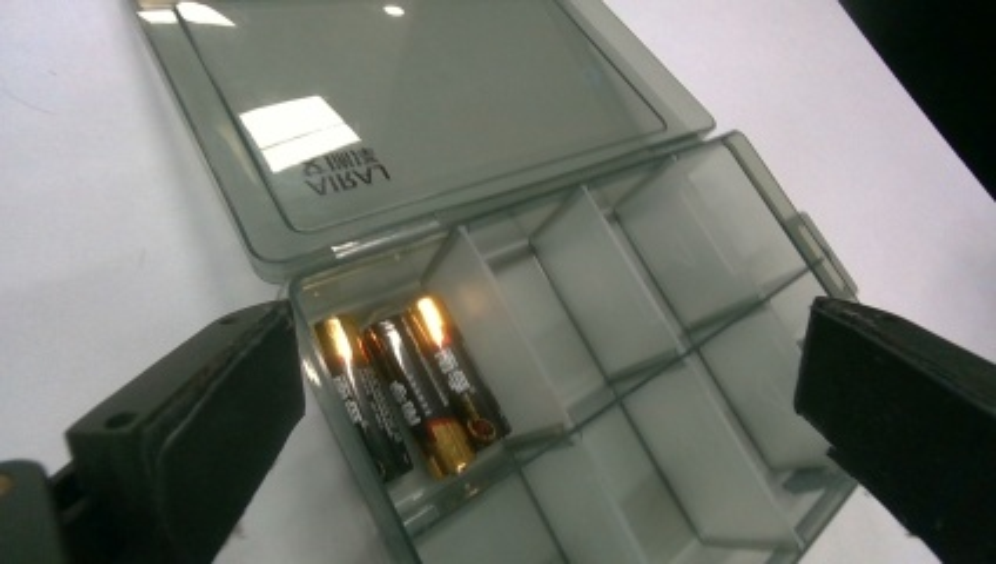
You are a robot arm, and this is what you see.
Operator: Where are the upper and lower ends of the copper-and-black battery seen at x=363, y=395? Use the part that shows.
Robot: x=328, y=319 and x=400, y=474
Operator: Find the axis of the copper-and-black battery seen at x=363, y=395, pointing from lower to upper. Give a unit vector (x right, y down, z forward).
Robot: (-0.45, -0.89, 0.10)
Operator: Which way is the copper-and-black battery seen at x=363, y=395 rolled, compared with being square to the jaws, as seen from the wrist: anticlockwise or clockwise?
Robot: Anticlockwise.
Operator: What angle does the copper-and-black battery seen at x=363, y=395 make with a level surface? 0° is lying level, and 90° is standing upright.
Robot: 5 degrees.
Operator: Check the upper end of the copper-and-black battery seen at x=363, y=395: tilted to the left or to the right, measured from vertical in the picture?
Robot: Left.
